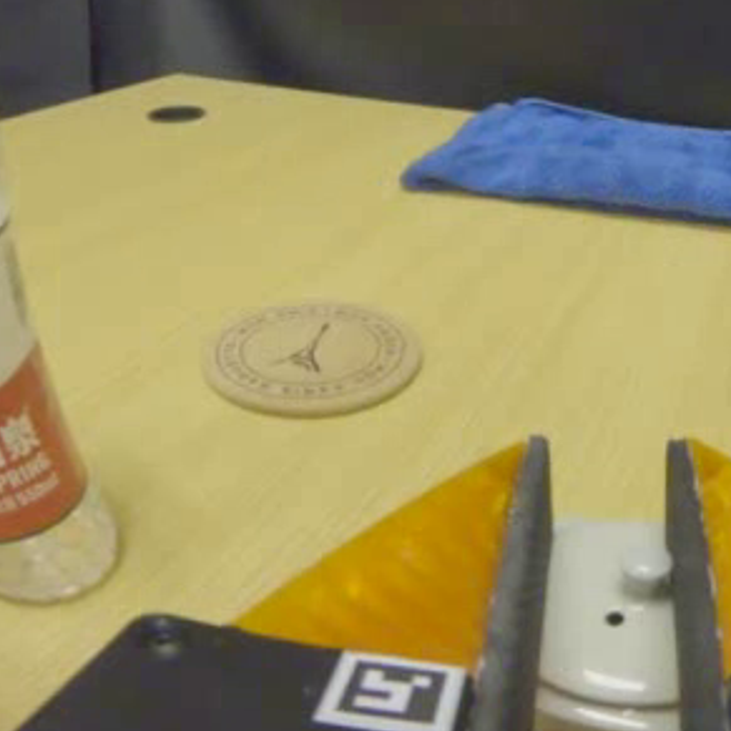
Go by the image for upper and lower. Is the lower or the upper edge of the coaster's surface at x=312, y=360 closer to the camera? The lower edge.
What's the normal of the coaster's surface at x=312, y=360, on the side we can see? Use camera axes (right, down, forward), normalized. [-0.06, -0.83, -0.56]
